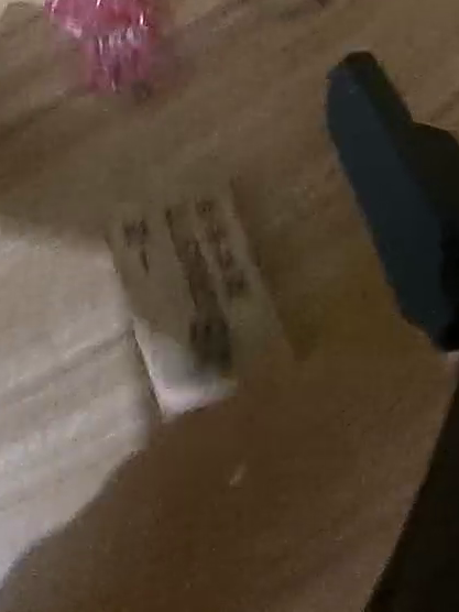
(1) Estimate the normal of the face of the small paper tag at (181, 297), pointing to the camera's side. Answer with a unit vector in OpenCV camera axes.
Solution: [-0.27, 0.20, -0.94]
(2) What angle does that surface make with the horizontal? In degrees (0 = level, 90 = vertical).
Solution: 26°
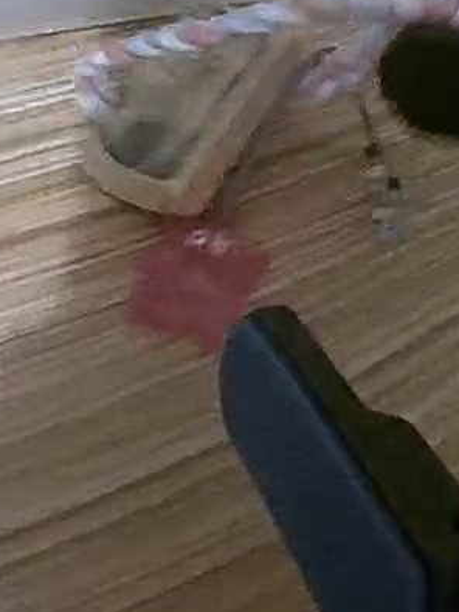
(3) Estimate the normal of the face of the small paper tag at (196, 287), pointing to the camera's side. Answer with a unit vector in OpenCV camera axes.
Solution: [0.33, -0.44, -0.83]
